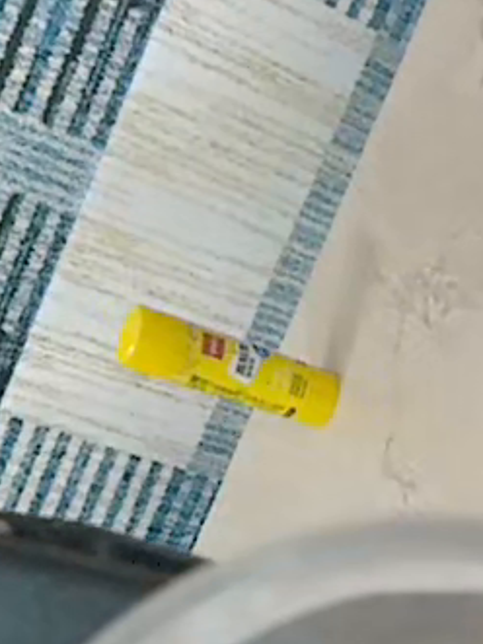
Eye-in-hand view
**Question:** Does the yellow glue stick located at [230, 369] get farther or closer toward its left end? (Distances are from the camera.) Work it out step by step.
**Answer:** Ends: left [121, 330]; right [336, 407]
Axis, right to left (right, down, forward): x=-0.91, y=-0.32, z=-0.25
Result: Closer.

